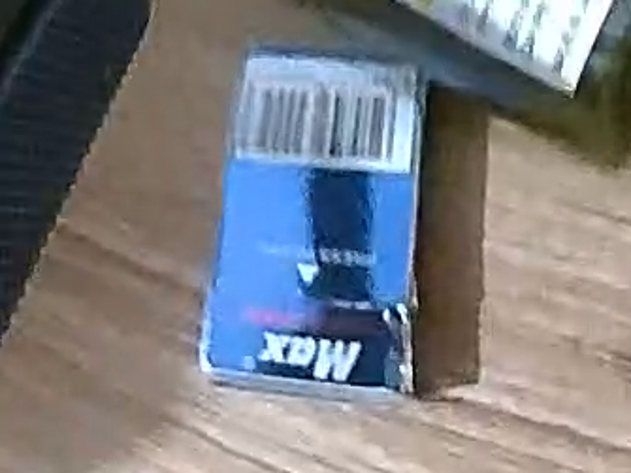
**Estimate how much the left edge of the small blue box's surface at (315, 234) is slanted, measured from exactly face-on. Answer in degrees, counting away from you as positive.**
18

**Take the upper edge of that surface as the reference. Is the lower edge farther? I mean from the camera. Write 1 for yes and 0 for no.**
0

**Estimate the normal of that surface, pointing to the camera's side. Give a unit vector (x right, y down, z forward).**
[-0.30, -0.18, -0.94]

